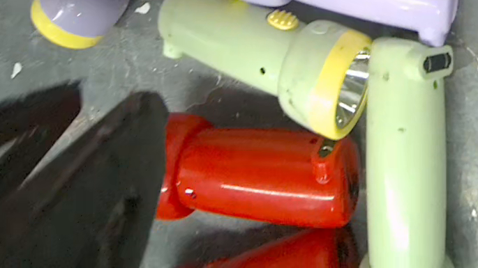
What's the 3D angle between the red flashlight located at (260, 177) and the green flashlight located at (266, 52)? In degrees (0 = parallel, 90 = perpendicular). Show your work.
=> Ends: right (359, 188); left (154, 166)
Axis, left to right (right, down, forward): x=0.82, y=0.12, z=-0.55
Other ends: right (366, 99); left (162, 3)
Other axis, left to right: x=0.73, y=0.41, z=-0.56
Result: 18°.
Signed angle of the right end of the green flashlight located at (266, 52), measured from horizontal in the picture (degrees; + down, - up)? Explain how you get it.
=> Ends: right (366, 99); left (162, 3)
Result: 25
